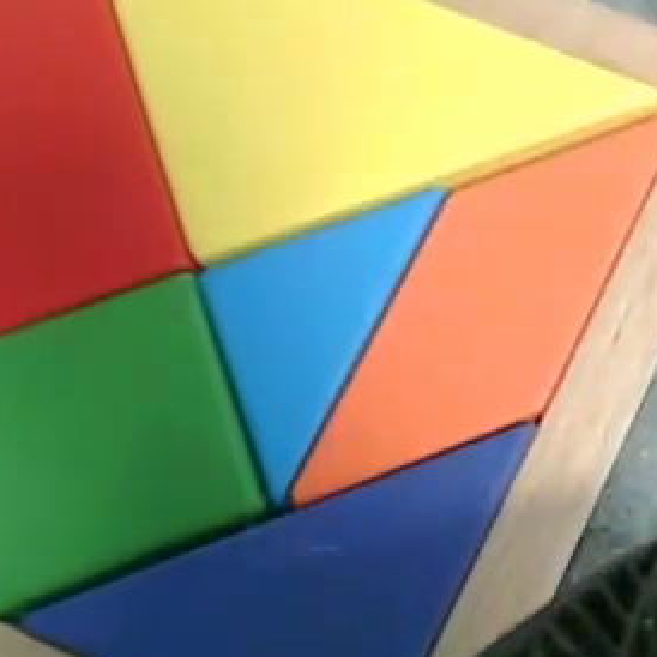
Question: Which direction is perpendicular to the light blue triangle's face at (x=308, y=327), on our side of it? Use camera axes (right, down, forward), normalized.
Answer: (-0.28, -0.33, -0.90)

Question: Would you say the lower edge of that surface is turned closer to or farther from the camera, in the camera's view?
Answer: closer

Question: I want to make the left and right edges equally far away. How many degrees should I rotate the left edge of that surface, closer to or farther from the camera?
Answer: turn it closer to the camera by 18 degrees

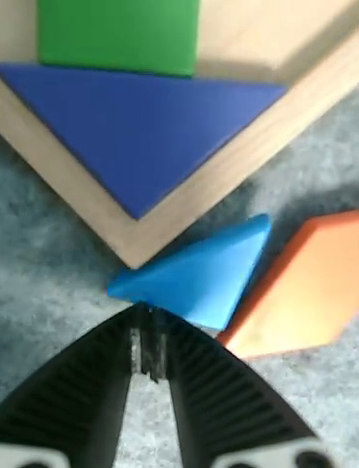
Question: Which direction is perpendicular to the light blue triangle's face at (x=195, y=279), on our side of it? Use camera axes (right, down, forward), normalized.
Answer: (-0.08, 0.36, -0.93)

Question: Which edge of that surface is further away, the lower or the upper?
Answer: lower

